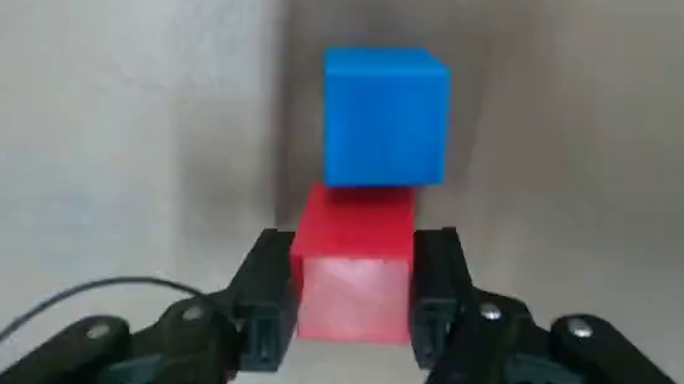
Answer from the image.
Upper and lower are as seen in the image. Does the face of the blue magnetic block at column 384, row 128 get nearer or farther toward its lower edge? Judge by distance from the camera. Farther
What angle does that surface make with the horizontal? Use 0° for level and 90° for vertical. 2 deg
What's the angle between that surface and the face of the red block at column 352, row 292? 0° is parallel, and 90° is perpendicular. 7 deg
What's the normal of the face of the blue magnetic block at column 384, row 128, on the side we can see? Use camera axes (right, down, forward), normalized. (0.01, 0.43, -0.90)
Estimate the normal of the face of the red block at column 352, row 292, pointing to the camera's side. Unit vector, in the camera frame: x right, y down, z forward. (-0.11, 0.40, -0.91)
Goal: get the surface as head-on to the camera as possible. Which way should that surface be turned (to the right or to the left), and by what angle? Turn it to the right by 6 deg
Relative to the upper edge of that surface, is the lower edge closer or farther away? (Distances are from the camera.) Farther away
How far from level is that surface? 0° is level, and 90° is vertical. 9 deg
